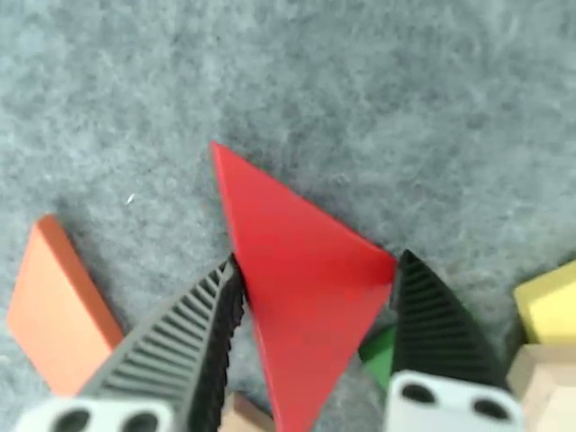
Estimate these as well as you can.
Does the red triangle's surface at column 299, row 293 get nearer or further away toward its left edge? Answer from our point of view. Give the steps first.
Normal (right, down, forward): [0.14, 0.31, -0.94]
Result: nearer
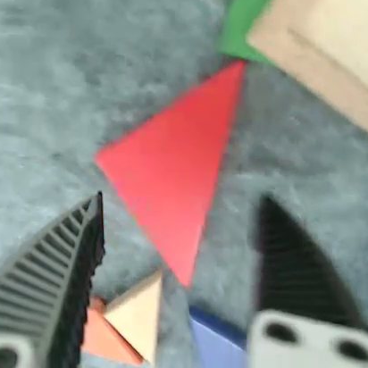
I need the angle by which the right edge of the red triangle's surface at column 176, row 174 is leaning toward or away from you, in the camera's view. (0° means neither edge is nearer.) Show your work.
Normal (right, down, forward): [-0.08, 0.31, -0.95]
Result: toward me by 6°
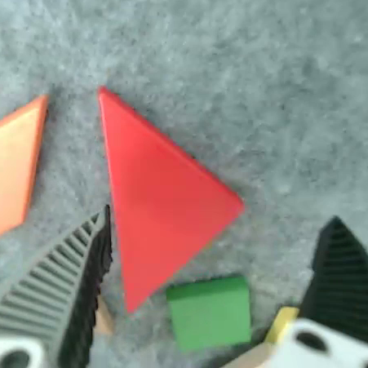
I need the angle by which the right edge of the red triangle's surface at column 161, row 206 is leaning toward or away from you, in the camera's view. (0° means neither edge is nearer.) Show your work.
Normal (right, down, forward): [0.14, 0.49, -0.86]
Result: away from me by 6°
